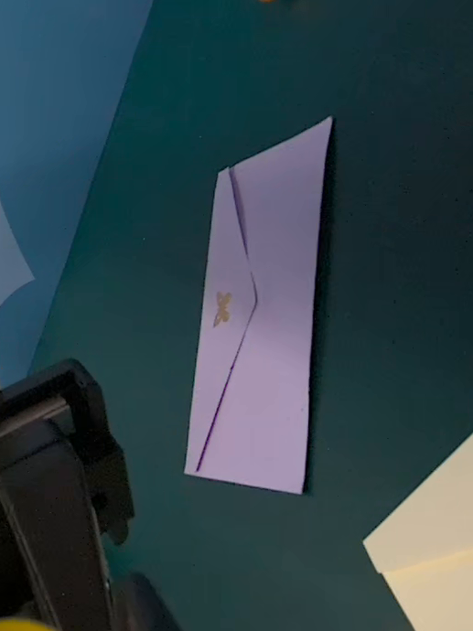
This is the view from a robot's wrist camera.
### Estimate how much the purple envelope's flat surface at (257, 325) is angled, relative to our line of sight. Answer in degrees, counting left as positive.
50

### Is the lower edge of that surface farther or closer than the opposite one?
closer

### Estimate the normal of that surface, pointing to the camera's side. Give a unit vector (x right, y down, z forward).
(-0.76, -0.27, -0.59)

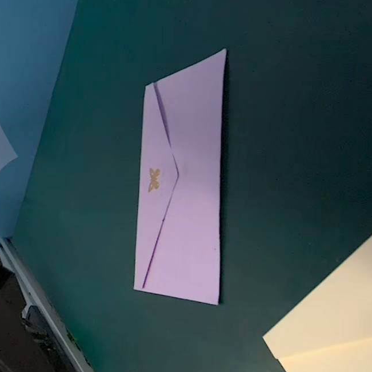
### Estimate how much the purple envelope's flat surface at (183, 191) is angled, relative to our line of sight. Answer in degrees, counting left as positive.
44

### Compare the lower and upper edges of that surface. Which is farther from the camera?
upper

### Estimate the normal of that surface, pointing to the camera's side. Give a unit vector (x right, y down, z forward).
(-0.68, -0.20, -0.71)

